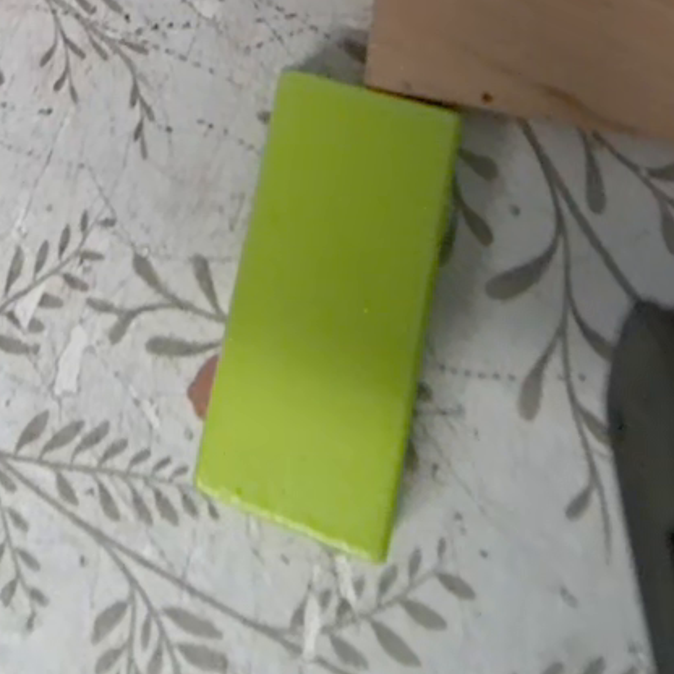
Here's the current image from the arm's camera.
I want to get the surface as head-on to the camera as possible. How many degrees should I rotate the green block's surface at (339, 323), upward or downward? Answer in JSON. {"turn": "up", "degrees": 6}
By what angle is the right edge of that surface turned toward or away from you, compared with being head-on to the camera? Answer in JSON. {"direction": "toward", "degrees": 7}
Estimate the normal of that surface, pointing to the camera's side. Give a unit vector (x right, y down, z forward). (-0.13, 0.12, -0.98)
